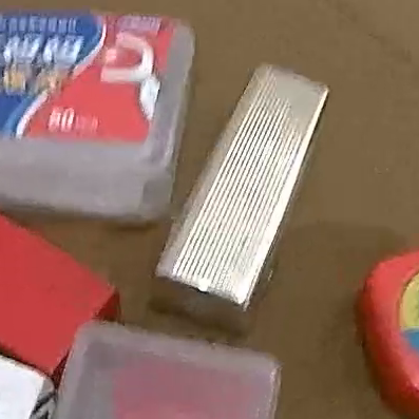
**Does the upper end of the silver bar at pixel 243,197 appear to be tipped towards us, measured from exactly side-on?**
no

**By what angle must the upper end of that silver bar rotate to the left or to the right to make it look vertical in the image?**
turn it to the left by 24 degrees

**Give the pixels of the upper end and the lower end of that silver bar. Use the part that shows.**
299,73 and 190,322

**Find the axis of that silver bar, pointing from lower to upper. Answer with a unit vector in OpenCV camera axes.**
[0.35, -0.77, 0.53]

